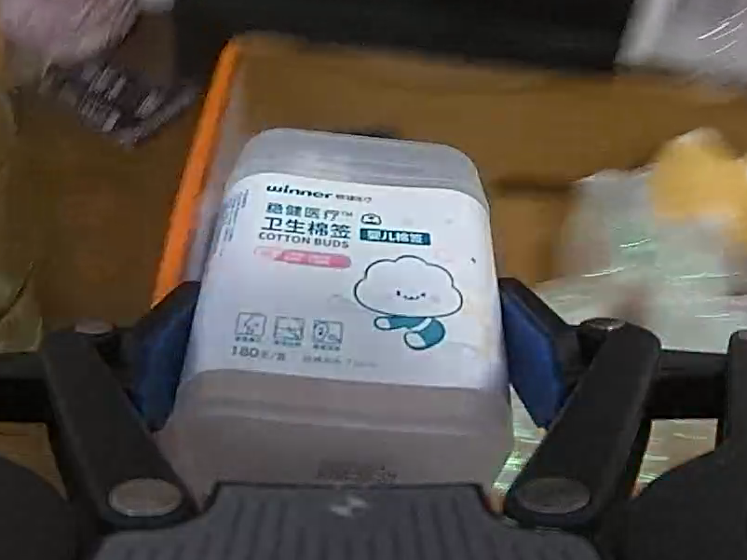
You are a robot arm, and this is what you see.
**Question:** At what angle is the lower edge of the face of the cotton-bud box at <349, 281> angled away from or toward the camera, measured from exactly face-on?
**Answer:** toward by 39 deg

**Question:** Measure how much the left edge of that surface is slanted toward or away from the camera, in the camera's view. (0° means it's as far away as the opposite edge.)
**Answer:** toward by 5 deg

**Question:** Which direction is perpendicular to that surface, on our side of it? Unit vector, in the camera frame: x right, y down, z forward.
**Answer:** x=0.09, y=-0.64, z=-0.77

